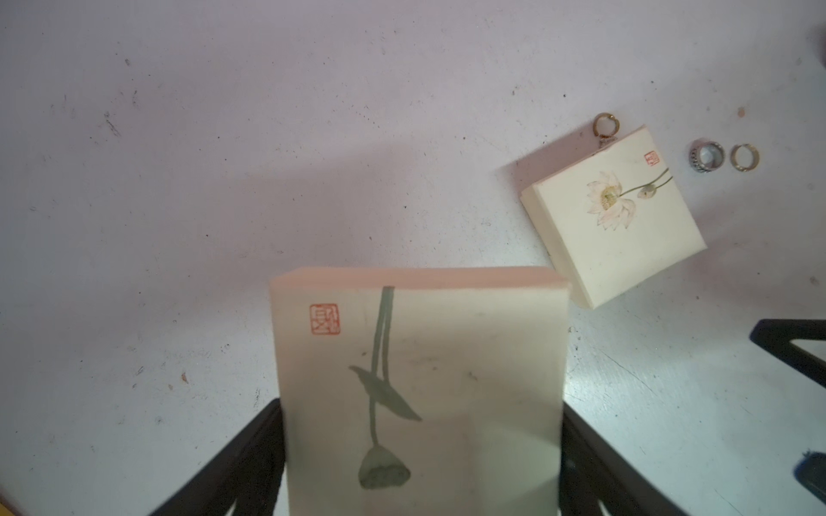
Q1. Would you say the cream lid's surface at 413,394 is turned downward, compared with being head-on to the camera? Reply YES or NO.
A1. YES

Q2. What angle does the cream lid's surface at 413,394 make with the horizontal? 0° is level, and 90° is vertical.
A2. 12 degrees

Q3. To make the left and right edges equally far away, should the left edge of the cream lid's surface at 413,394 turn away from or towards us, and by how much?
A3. turn it towards us by 5 degrees

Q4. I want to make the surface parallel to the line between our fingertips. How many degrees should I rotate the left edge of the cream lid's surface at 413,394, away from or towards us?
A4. turn it towards us by 4 degrees

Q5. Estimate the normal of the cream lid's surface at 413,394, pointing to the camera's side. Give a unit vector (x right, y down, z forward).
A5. x=-0.07, y=0.15, z=-0.99

